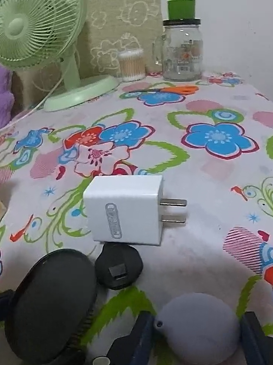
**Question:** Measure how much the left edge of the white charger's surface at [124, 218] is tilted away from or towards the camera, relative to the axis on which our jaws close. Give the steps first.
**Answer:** Normal (right, down, forward): (-0.20, 0.50, -0.84)
Line between the fingertips: (0.97, -0.04, -0.25)
Result: 0 degrees

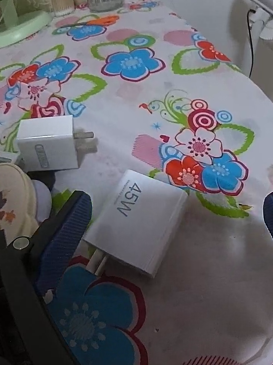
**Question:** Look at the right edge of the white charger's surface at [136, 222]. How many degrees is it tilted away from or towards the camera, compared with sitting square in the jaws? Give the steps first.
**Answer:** Normal (right, down, forward): (-0.10, -0.50, -0.86)
Line between the fingertips: (0.99, 0.02, -0.17)
Result: 2 degrees away

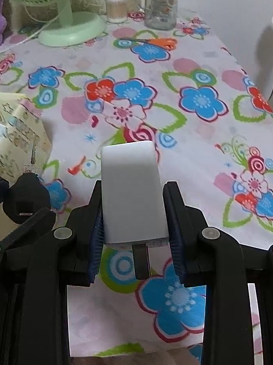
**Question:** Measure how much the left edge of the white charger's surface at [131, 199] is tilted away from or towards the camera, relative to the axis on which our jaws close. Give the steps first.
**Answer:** Normal (right, down, forward): (-0.09, -0.35, -0.93)
Line between the fingertips: (1.00, 0.00, 0.01)
Result: 6 degrees away

